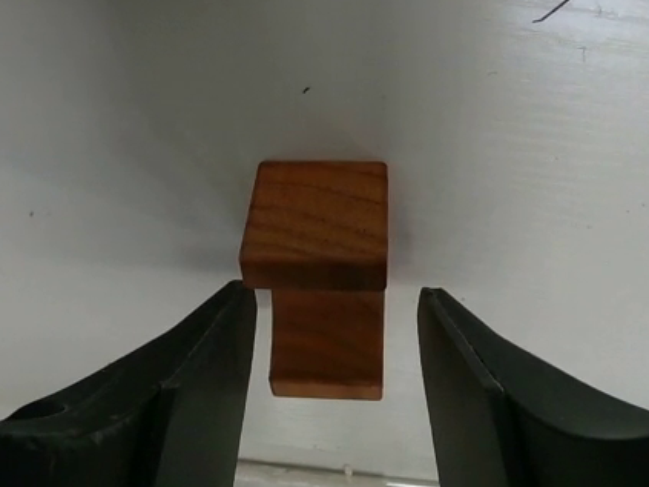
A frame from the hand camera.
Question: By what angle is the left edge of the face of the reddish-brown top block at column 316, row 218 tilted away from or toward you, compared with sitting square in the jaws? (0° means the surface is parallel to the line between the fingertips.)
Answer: 3° away from me.

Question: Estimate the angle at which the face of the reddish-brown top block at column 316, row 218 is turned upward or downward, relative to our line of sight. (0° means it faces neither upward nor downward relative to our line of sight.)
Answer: 34° upward.

